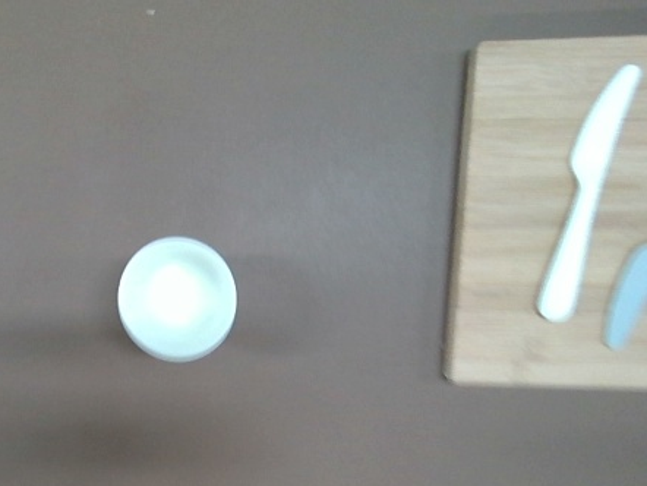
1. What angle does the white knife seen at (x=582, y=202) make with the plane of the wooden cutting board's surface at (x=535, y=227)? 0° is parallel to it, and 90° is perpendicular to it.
1°.
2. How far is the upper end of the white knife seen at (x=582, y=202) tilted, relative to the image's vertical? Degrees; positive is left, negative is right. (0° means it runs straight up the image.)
-14
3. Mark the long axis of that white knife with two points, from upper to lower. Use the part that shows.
(x=617, y=65) and (x=553, y=321)
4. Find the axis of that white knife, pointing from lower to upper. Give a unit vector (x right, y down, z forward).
x=0.15, y=-0.99, z=0.07
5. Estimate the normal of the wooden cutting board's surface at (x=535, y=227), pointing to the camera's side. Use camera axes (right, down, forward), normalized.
x=0.13, y=-0.04, z=-0.99
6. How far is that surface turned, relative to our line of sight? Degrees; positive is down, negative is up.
-3
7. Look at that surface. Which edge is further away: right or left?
The right edge.
